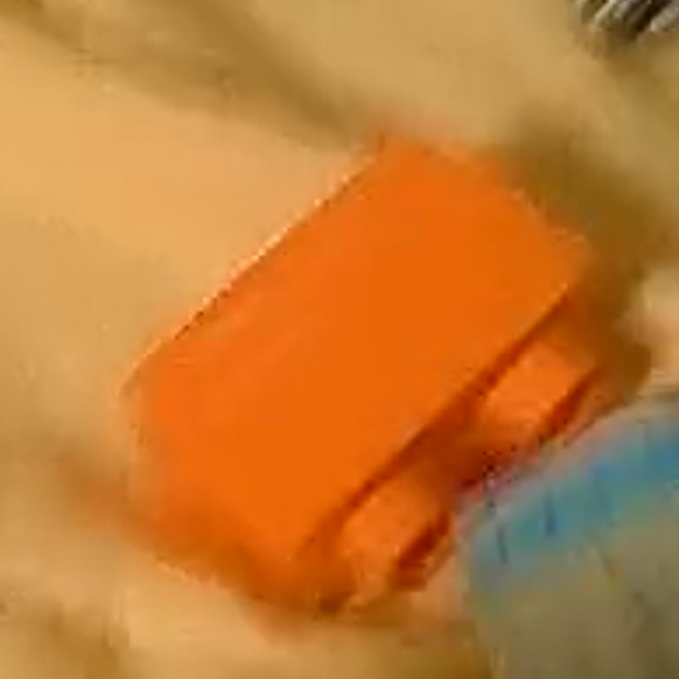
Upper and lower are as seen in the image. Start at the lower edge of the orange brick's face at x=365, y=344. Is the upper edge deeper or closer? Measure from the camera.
Deeper

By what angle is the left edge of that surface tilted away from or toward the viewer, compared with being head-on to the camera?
Away by 3°

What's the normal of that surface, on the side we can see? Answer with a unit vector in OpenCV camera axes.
x=-0.06, y=-0.48, z=-0.88

